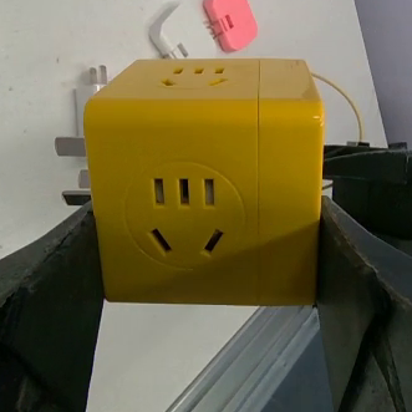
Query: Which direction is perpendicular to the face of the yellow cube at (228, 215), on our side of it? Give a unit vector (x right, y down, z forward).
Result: x=-0.09, y=0.49, z=-0.87
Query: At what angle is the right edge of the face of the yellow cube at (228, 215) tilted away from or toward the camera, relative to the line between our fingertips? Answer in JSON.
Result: {"direction": "toward", "degrees": 2}
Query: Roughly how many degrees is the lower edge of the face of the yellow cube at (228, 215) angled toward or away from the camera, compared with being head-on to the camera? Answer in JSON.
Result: {"direction": "away", "degrees": 30}
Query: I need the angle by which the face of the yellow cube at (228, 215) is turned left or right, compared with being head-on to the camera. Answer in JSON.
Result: {"direction": "left", "degrees": 3}
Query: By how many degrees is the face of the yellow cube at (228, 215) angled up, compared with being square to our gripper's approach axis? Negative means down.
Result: 29
